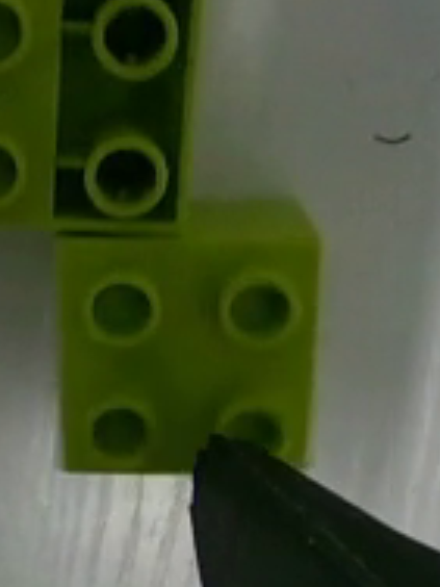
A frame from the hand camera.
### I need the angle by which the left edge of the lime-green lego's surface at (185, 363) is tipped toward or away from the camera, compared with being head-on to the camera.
Toward by 4 degrees

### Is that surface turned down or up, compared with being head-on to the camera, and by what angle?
Down by 19 degrees

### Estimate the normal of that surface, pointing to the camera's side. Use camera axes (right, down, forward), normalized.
x=0.10, y=0.27, z=-0.96

